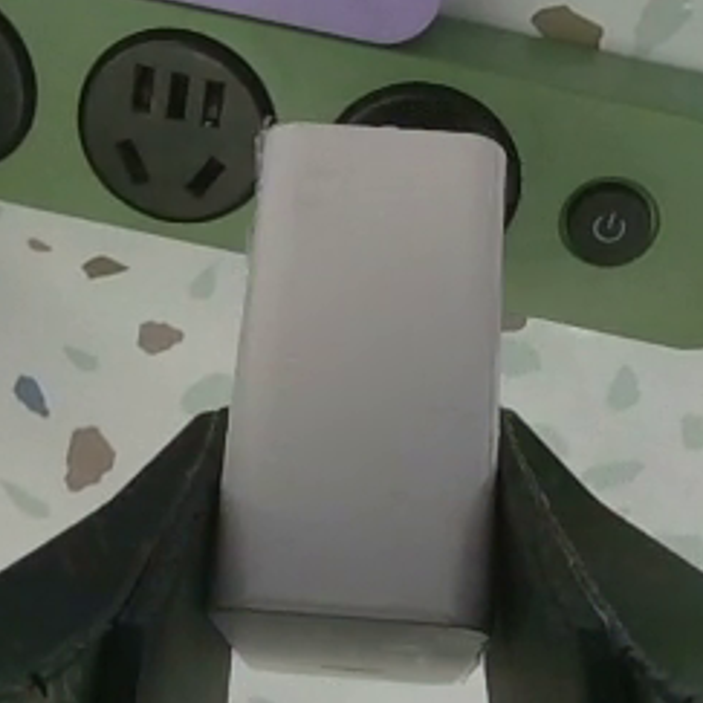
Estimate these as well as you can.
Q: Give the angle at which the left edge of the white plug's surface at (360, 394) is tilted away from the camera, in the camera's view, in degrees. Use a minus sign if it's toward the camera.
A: 0
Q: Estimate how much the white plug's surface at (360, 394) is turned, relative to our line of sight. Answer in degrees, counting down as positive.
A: -19
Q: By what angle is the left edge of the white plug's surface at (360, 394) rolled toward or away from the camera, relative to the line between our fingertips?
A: 0 degrees
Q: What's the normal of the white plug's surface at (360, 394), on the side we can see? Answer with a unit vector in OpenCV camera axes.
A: [-0.01, -0.35, -0.94]
